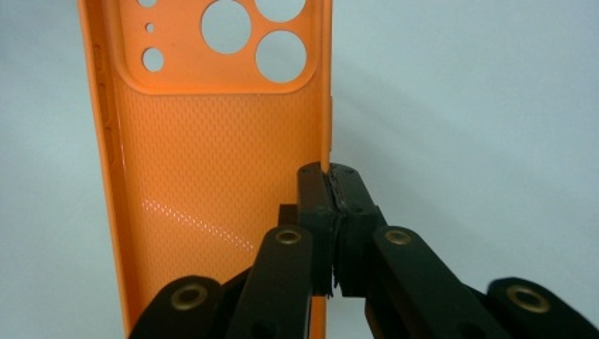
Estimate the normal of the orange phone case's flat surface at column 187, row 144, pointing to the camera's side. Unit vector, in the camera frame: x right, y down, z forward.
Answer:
[0.02, 0.20, -0.98]
